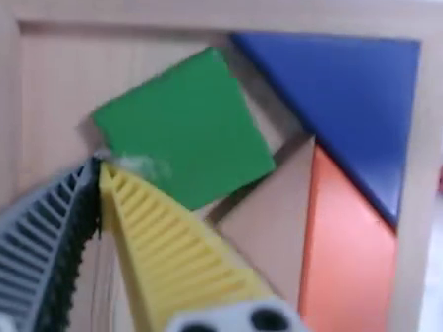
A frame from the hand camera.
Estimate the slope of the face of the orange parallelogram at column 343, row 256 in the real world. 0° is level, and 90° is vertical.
1 degree
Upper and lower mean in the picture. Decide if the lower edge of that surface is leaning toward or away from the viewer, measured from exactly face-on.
away from the viewer
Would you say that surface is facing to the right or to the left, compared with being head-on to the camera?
to the right
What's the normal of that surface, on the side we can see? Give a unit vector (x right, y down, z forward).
[0.26, 0.26, -0.93]
